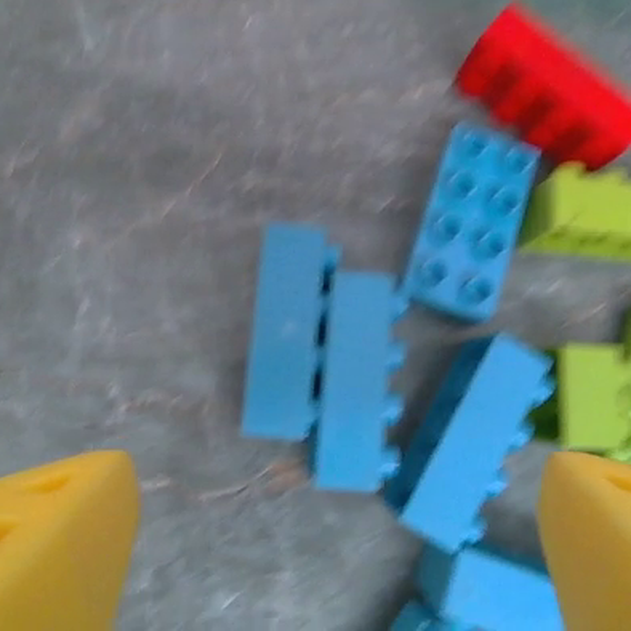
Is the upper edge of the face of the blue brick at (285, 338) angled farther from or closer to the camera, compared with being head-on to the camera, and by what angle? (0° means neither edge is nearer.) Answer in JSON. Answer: {"direction": "farther", "degrees": 5}
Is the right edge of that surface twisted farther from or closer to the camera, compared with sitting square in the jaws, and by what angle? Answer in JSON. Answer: {"direction": "farther", "degrees": 5}
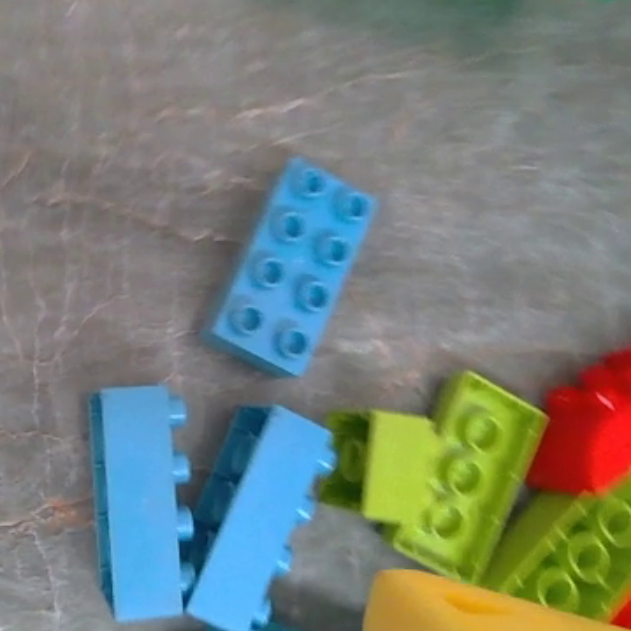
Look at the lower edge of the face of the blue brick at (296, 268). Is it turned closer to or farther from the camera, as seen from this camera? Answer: closer
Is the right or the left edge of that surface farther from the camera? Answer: the right edge
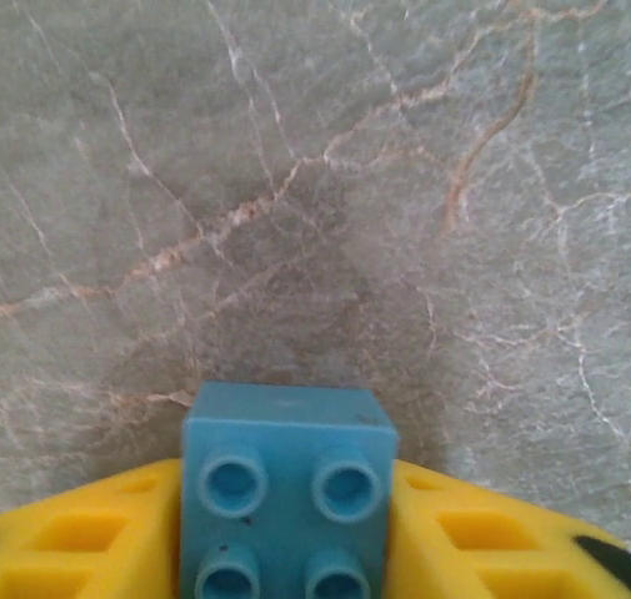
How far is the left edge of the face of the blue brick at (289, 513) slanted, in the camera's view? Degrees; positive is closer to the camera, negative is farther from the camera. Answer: 6
